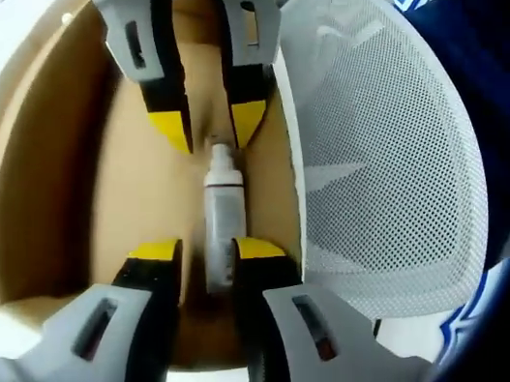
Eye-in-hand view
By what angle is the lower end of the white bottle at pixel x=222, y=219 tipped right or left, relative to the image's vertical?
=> 2° left
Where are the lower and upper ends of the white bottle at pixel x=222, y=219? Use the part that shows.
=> x=218, y=295 and x=225, y=142
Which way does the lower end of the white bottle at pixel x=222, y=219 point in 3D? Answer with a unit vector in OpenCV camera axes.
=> [0.02, 0.97, -0.24]
